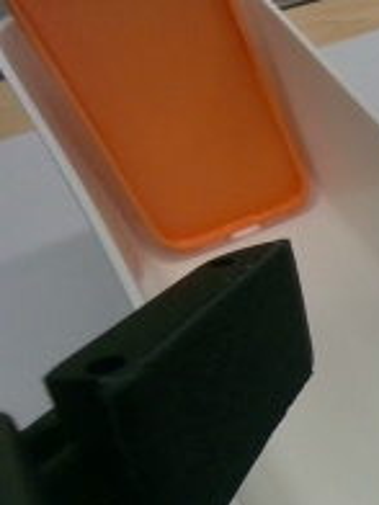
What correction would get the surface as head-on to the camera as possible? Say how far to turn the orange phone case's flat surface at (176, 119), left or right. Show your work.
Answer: Normal (right, down, forward): [0.09, 0.29, -0.95]
Result: turn it 4 deg left
